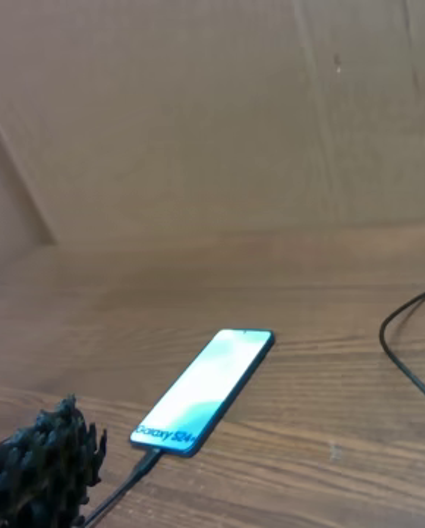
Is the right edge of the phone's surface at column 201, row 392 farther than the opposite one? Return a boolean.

false

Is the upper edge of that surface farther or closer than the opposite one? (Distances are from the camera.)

farther

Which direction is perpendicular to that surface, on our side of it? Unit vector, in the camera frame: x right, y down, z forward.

(-0.37, -0.85, -0.38)

